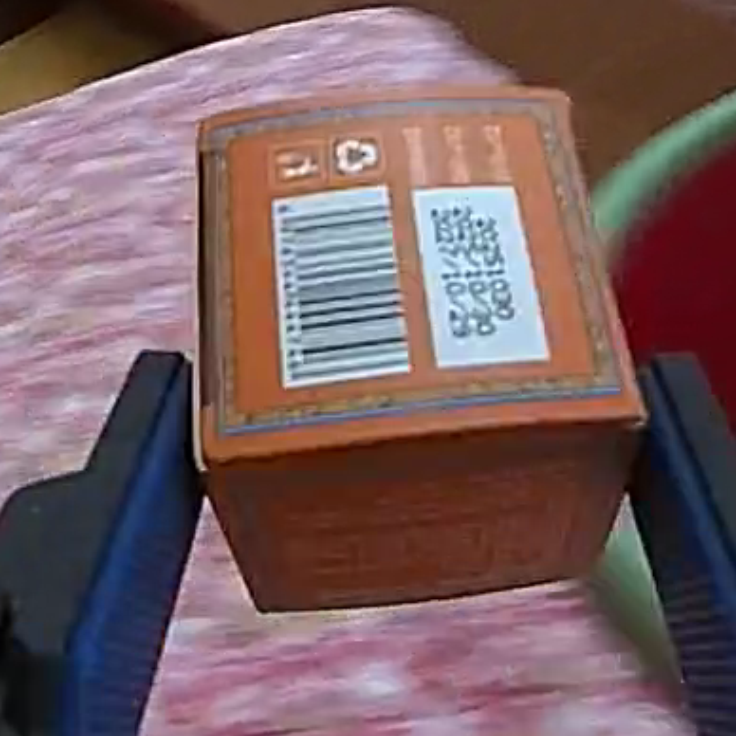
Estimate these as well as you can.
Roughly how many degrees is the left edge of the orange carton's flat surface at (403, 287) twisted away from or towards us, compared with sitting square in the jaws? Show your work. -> Normal (right, down, forward): (-0.10, -0.47, -0.88)
Line between the fingertips: (1.00, 0.01, -0.03)
Result: 4° away from us
